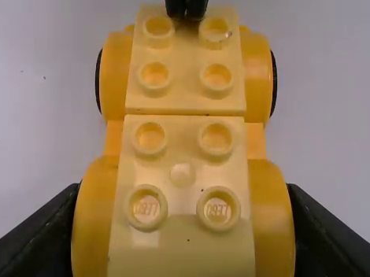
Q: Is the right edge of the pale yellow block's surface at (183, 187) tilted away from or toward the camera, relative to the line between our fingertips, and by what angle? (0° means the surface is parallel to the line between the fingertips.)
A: 1° toward
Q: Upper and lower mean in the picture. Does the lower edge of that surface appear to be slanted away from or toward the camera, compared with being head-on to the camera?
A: toward
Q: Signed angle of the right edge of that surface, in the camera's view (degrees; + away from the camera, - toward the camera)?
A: 0
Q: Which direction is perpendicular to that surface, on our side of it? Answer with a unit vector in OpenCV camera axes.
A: (0.00, -0.30, -0.95)
